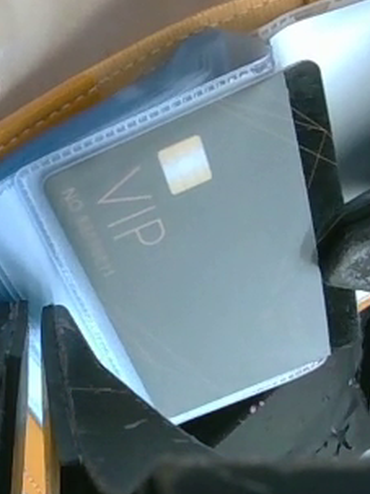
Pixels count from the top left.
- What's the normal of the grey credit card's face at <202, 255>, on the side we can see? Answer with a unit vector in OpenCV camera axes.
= x=0.33, y=0.53, z=-0.78
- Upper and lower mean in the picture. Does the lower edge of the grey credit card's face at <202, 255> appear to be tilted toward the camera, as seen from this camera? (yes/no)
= no
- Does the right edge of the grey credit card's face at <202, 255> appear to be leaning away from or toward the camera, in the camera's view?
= away
